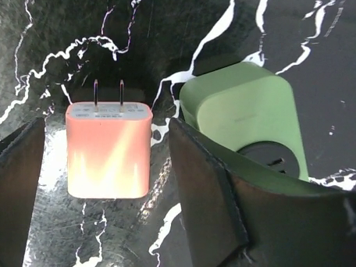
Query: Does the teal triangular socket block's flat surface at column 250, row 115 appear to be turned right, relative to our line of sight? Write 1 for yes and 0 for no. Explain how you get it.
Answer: Normal (right, down, forward): x=0.21, y=0.32, z=-0.92
Result: 1
